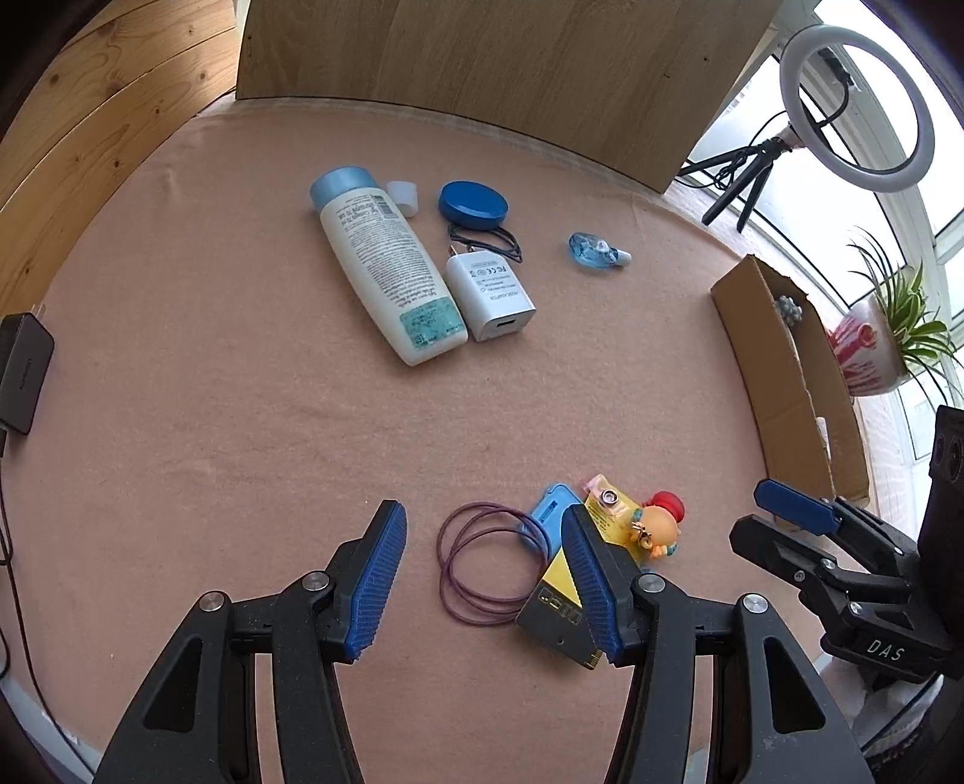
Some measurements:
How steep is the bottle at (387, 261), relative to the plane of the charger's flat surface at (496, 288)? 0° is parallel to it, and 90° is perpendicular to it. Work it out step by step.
Ends: upper (335, 167); lower (441, 356)
Axis, lower to upper (right, down, forward): [-0.50, -0.86, 0.11]
Other normal: [0.31, -0.38, -0.87]
Result: 4°
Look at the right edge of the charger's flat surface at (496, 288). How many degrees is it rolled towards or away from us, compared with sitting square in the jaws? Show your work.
Normal (right, down, forward): [0.31, -0.38, -0.87]
Line between the fingertips: [1.00, 0.01, 0.01]
Result: 17° away
